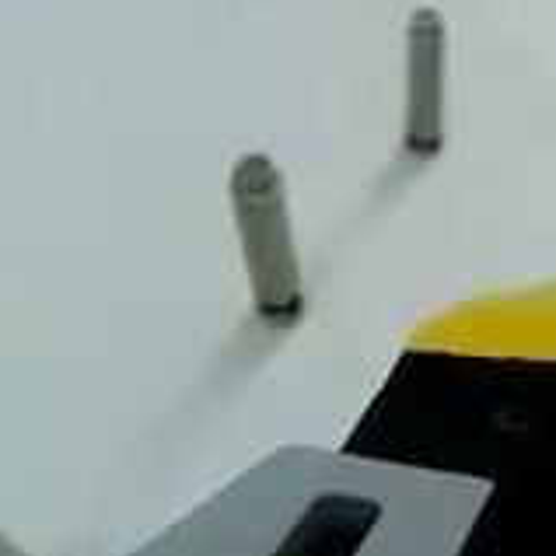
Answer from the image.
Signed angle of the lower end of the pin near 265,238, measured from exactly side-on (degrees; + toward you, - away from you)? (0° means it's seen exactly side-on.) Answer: -45
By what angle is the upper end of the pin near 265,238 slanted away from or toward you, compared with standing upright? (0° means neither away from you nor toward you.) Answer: away by 1 degree
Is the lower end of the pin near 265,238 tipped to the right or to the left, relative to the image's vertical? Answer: right
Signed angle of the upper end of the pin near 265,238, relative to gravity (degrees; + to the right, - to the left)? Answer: 2
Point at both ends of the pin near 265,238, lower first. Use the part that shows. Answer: 283,320 and 251,155
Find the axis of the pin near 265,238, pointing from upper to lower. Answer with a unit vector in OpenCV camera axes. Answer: [0.11, 0.66, 0.74]
